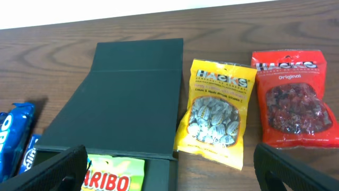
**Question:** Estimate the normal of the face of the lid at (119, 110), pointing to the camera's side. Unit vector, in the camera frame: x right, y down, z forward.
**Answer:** x=-0.11, y=-0.73, z=-0.67

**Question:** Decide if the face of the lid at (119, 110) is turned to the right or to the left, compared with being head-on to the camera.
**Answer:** To the left.

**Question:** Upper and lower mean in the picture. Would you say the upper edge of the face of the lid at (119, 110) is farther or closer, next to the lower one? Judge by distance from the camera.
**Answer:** Farther.

